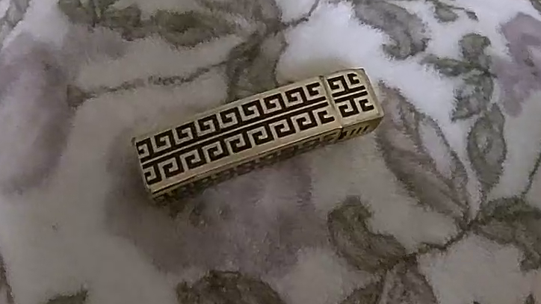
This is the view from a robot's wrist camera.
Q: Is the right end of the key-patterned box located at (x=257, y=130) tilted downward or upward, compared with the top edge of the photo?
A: Up.
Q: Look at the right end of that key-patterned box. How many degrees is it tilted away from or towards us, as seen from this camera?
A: Away by 10°.
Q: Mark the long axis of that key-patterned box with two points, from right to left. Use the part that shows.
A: (x=376, y=89) and (x=141, y=177)
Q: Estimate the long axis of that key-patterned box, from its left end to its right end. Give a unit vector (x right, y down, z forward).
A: (0.92, -0.35, 0.16)
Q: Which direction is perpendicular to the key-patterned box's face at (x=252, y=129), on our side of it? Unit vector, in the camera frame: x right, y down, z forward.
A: (0.06, -0.28, -0.96)
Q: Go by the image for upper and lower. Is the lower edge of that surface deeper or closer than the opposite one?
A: Closer.
